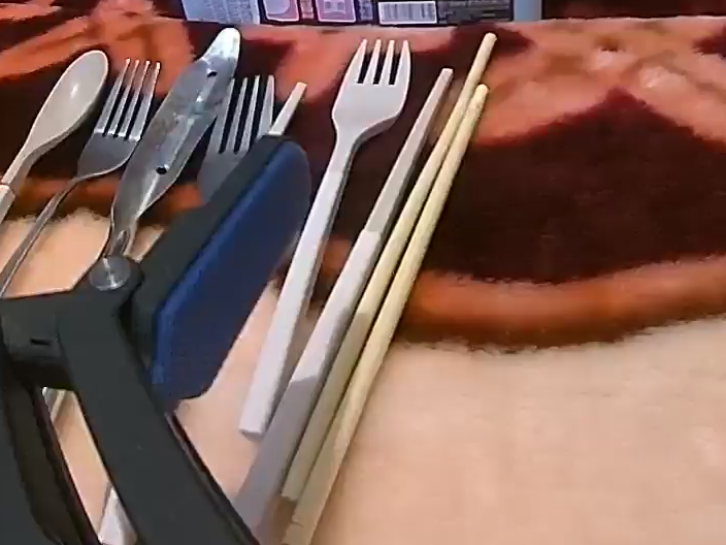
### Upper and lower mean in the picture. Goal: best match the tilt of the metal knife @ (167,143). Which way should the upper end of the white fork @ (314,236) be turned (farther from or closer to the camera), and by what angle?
0 degrees

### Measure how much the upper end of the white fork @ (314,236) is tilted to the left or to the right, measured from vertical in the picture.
19 degrees right

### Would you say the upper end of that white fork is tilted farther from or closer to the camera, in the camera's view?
farther

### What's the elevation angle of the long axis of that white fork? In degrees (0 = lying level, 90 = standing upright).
0 degrees

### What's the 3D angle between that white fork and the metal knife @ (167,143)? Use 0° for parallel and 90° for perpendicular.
4 degrees

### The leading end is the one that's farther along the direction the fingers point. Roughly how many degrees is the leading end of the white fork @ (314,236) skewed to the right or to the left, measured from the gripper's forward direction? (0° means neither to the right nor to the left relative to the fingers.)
2 degrees left

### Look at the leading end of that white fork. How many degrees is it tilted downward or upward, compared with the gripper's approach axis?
8 degrees up

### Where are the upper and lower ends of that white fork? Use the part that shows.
(392,36) and (250,435)

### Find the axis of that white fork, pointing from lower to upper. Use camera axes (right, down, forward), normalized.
(0.22, -0.77, 0.60)

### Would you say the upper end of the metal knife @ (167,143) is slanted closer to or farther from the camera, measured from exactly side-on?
farther

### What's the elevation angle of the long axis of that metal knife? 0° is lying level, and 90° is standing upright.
2 degrees

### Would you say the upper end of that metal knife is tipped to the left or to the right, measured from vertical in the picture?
right

